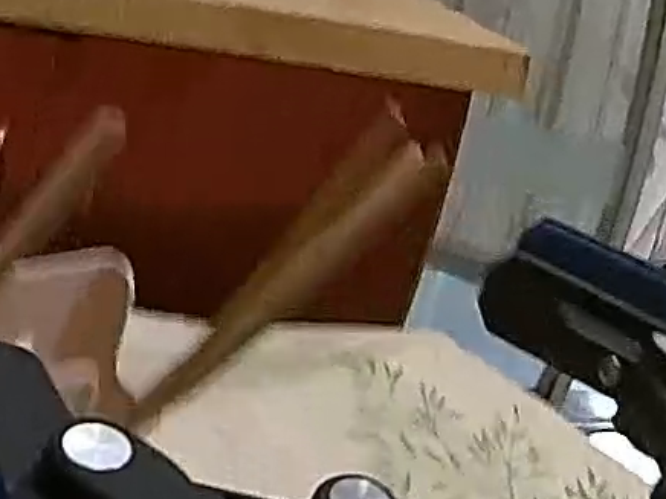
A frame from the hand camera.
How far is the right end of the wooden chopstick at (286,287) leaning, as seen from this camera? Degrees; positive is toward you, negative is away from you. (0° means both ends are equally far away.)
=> 11
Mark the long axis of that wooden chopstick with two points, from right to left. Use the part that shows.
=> (430,140) and (127,420)
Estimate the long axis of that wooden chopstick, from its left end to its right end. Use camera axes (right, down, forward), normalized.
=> (0.74, -0.66, -0.12)
